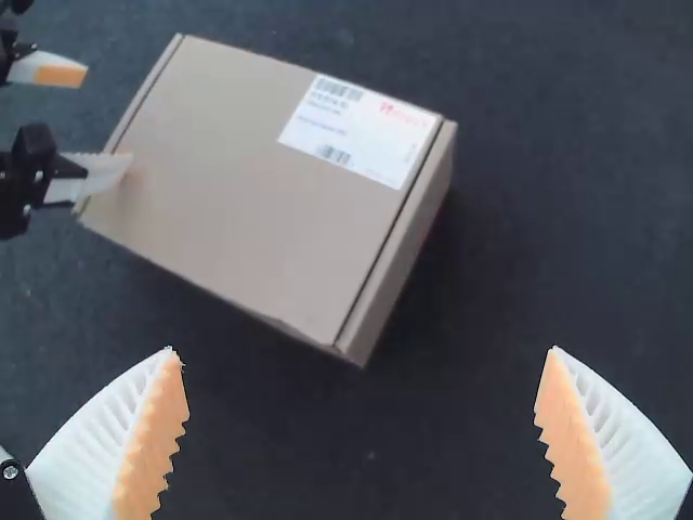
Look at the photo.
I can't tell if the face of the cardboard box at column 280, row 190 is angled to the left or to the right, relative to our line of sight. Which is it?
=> left
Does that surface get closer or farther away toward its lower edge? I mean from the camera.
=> closer
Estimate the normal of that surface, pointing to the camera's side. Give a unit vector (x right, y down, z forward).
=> [-0.15, -0.25, -0.96]
